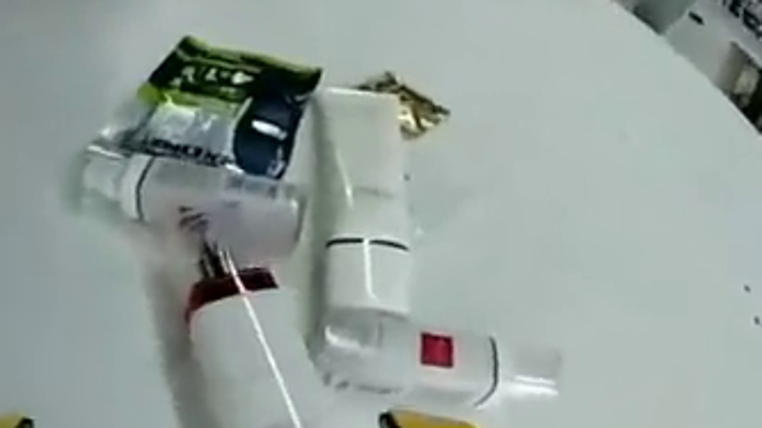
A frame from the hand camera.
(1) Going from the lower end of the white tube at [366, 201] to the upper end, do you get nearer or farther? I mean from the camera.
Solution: Farther.
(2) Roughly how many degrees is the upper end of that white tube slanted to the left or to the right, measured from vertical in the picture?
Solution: Left by 3 deg.
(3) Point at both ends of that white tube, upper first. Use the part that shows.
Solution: [356, 86] and [370, 316]
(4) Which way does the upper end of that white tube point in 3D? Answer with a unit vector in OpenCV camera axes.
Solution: [-0.06, -0.68, 0.73]
